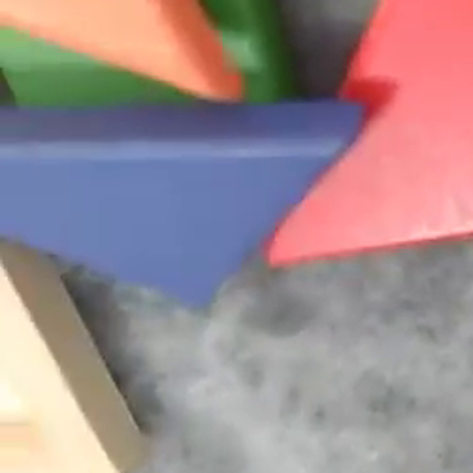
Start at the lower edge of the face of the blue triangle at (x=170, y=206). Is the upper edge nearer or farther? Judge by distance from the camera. Nearer.
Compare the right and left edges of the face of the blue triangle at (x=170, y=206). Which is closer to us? The right edge.
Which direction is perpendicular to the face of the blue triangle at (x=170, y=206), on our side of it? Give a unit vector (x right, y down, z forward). [-0.20, 0.74, -0.65]
